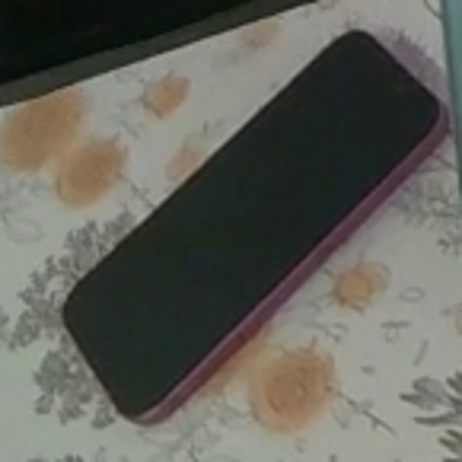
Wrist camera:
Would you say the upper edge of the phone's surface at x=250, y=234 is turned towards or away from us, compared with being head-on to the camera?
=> away
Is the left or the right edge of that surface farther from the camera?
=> left
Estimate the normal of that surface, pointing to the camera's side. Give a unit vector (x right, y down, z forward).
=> (-0.54, -0.42, -0.73)
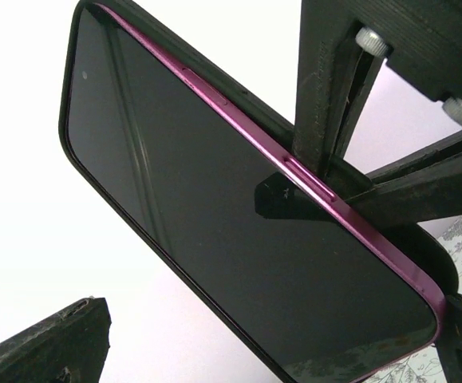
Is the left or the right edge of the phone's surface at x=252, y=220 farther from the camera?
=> left
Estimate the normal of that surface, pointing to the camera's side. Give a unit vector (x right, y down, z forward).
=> (-0.61, 0.40, -0.68)
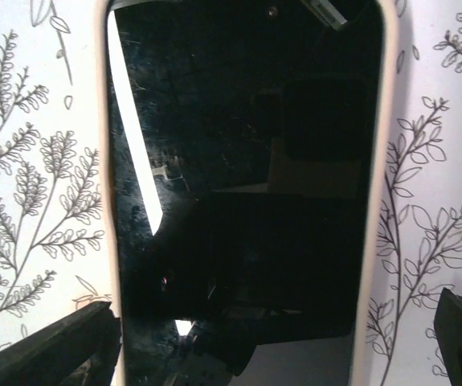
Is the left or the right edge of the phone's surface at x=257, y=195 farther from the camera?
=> left
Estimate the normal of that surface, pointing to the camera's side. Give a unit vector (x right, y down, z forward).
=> (-0.21, 0.22, -0.95)
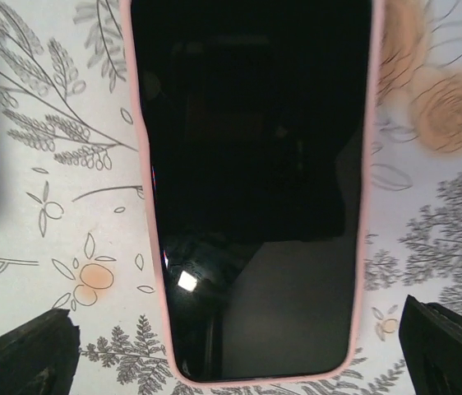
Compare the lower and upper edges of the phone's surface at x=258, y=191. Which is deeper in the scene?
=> lower
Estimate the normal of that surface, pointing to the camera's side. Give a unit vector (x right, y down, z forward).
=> (0.05, 0.30, -0.95)
